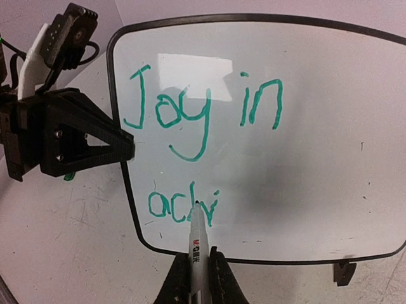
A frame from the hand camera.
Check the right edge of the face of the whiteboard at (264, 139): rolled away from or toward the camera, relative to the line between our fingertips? toward the camera
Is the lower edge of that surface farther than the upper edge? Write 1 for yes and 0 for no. 1
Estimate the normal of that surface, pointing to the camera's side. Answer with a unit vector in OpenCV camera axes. [-0.19, 0.39, -0.90]
